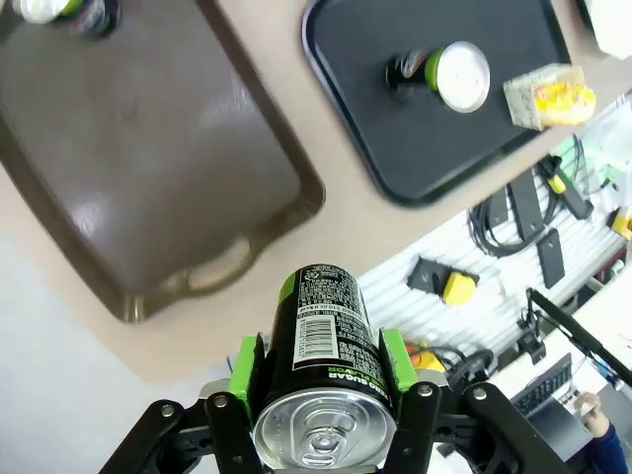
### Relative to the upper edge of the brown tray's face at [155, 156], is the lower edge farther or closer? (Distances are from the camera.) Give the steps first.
Normal (right, down, forward): [0.18, 0.40, -0.90]
Result: farther

